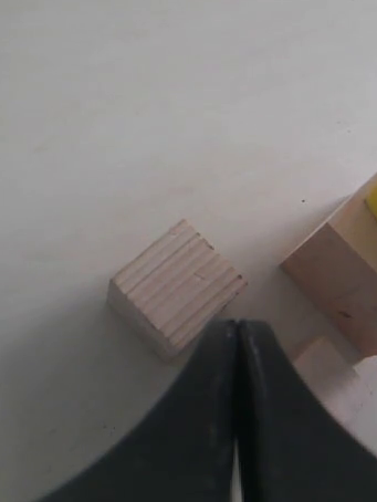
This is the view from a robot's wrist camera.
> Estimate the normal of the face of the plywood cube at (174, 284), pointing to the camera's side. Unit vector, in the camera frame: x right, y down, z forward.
(0.16, -0.31, -0.94)
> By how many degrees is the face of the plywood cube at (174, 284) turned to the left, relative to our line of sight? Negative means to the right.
-8
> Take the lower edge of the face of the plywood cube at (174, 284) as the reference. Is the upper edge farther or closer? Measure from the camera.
Farther.
